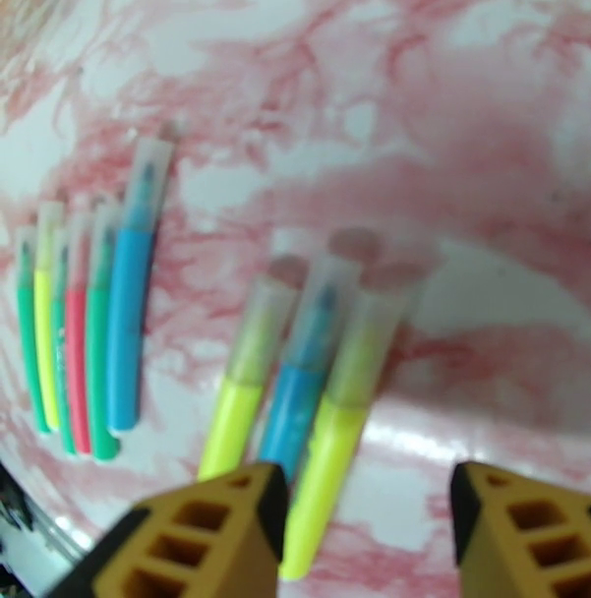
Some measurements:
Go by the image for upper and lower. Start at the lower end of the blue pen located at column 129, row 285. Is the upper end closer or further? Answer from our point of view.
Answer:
Closer.
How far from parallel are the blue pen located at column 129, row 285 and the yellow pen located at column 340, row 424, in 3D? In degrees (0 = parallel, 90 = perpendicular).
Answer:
6 degrees.
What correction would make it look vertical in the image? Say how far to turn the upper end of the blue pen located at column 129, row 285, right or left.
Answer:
Turn it 7 degrees left.
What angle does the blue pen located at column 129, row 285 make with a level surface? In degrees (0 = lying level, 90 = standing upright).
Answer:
2 degrees.
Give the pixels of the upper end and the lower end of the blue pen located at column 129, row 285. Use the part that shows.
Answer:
column 157, row 138 and column 123, row 433
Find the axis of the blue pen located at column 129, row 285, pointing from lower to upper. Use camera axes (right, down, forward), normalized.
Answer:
(0.21, -0.95, -0.23)
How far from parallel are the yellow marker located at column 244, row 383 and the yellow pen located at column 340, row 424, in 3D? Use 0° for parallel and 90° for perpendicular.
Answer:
3 degrees.
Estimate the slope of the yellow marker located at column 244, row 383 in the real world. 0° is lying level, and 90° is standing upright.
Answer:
9 degrees.
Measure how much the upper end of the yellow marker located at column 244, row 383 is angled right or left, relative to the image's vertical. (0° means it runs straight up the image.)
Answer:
17 degrees right.
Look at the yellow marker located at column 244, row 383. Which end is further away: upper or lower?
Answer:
Lower.
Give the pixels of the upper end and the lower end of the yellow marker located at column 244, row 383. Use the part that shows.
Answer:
column 278, row 279 and column 215, row 485
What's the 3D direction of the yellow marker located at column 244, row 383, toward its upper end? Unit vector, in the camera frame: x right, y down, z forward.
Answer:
(0.34, -0.93, -0.13)
